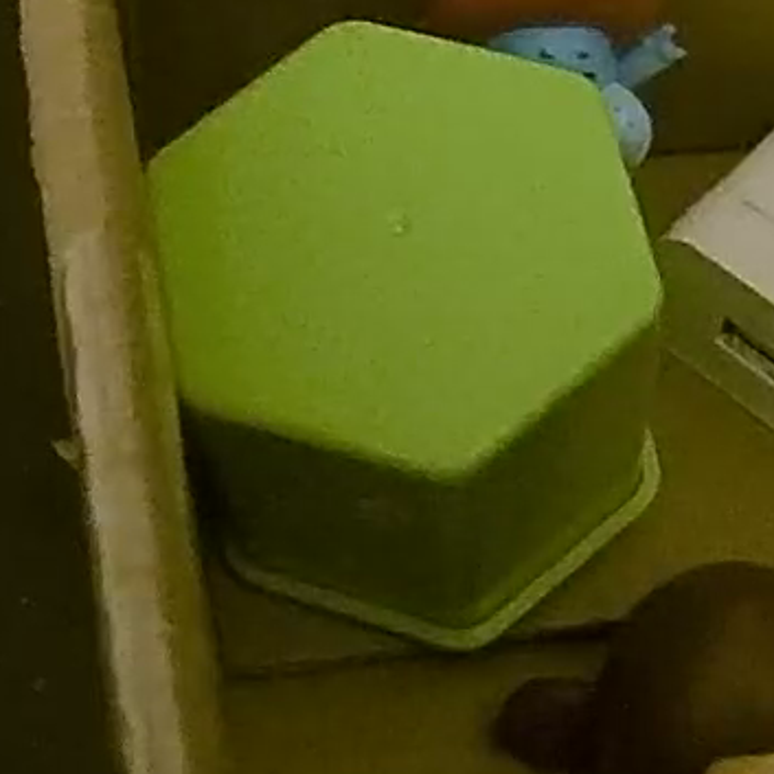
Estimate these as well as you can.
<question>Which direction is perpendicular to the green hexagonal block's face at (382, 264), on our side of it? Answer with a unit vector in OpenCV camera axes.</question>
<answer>(0.03, -0.42, -0.91)</answer>
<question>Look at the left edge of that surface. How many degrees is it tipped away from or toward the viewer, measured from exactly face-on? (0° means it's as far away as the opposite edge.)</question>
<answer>Toward the viewer by 2°</answer>
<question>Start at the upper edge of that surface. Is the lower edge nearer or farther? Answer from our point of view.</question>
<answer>Nearer</answer>
